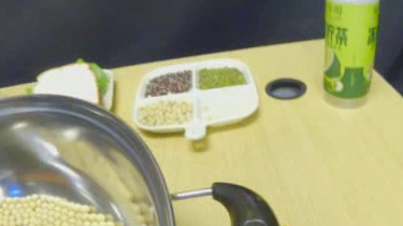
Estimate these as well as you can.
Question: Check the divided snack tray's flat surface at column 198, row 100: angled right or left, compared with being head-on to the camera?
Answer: Left

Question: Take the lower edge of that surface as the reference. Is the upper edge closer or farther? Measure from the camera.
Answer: Farther

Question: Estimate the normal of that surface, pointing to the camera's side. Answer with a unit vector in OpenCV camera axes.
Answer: [-0.15, -0.79, -0.60]

